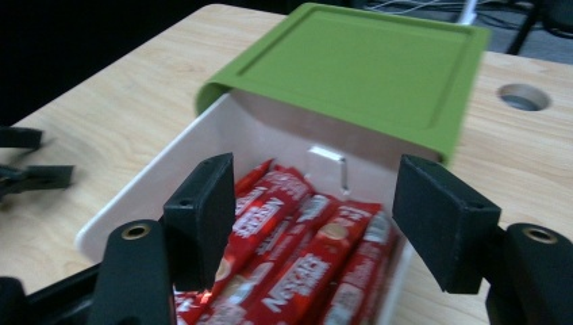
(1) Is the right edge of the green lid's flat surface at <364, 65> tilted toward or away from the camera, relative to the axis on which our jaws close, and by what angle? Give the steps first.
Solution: Normal (right, down, forward): x=-0.09, y=-0.65, z=-0.75
Line between the fingertips: x=1.00, y=0.01, z=0.01
Result: Toward the camera by 6 degrees
